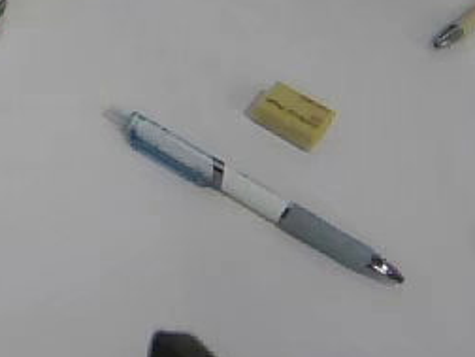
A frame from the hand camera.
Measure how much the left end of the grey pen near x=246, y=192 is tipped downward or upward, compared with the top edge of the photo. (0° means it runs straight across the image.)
up by 30°
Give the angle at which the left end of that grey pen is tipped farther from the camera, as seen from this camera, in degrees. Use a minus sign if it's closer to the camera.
7
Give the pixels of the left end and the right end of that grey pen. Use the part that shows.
x=107, y=111 and x=401, y=281
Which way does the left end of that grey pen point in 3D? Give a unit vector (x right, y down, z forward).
x=-0.85, y=-0.51, z=0.14
